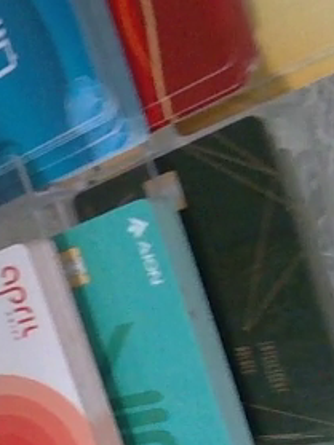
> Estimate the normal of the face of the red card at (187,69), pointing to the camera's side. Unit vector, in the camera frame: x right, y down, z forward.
(0.10, 0.02, -0.99)
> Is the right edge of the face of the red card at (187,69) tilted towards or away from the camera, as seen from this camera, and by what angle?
Away by 7 degrees
